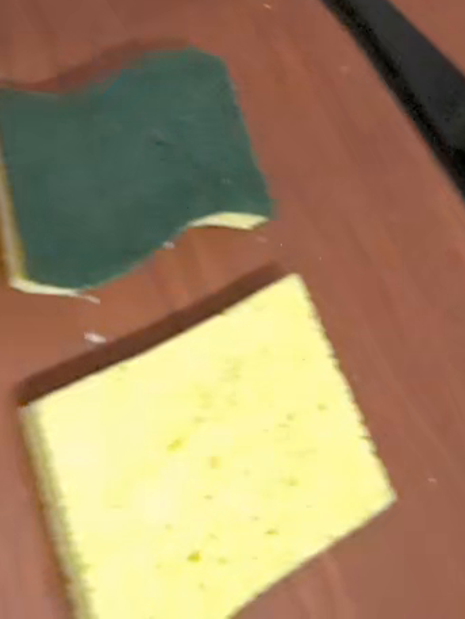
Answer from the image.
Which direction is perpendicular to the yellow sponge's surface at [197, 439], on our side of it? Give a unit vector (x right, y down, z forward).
(0.53, -0.17, -0.83)
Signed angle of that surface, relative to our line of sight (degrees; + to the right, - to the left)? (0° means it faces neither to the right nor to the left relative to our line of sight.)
30
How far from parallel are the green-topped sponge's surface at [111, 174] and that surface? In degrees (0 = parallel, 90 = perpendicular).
3 degrees
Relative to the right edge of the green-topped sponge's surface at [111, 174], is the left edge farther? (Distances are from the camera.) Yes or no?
no
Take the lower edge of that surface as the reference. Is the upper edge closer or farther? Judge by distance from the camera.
farther
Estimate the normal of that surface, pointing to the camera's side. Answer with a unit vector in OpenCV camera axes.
(0.49, -0.18, -0.85)
